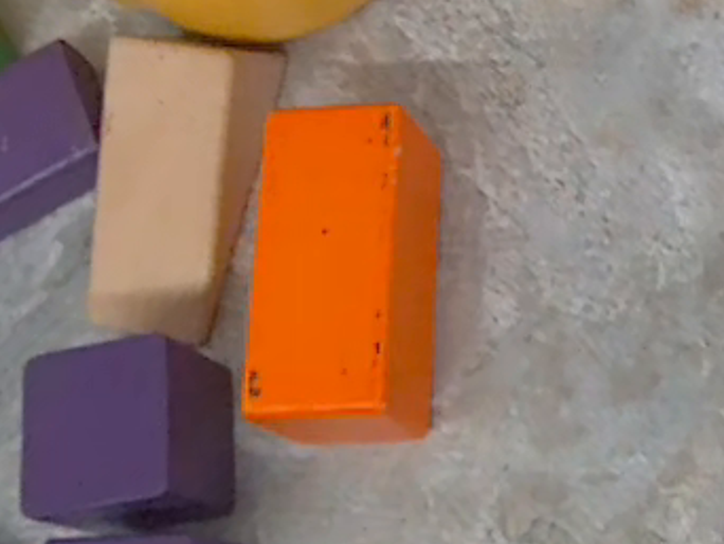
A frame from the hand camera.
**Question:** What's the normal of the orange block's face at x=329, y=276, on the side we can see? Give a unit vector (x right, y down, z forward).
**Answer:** [-0.28, -0.20, -0.94]

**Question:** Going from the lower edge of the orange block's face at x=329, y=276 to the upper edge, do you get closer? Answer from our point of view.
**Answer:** No

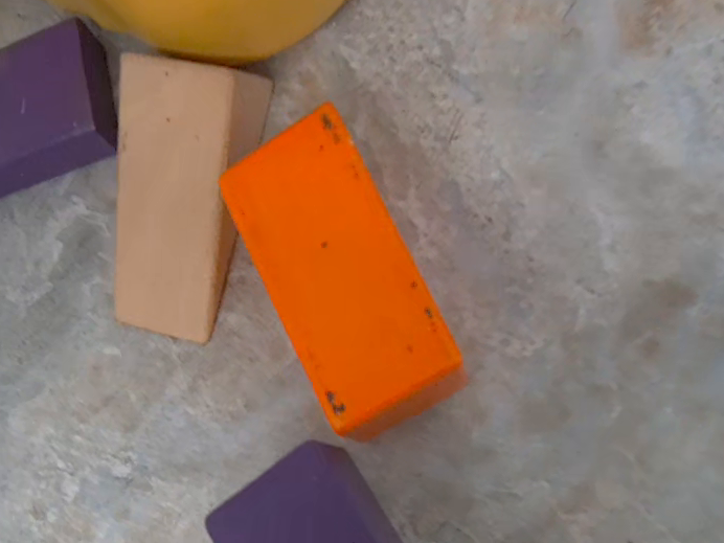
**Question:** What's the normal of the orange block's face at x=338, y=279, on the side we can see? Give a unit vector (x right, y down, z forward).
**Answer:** [-0.18, -0.14, -0.97]

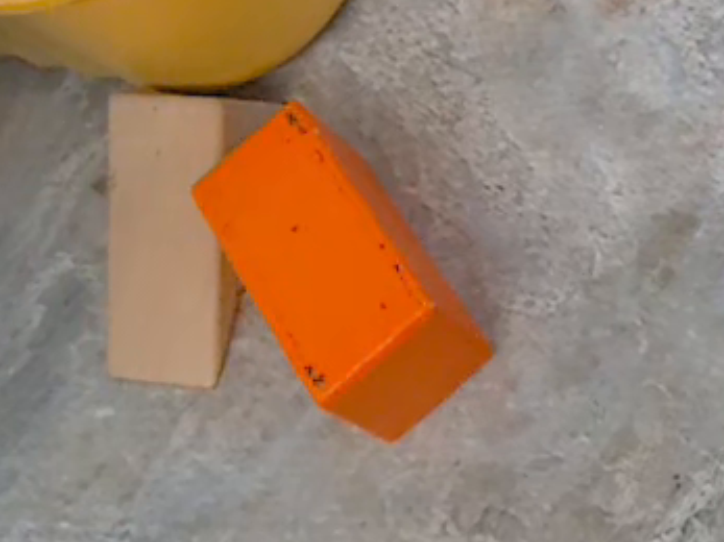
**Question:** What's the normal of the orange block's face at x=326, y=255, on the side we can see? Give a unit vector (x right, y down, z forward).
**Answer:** [-0.47, -0.26, -0.84]

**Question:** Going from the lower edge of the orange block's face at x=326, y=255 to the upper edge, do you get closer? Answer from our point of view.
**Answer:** No

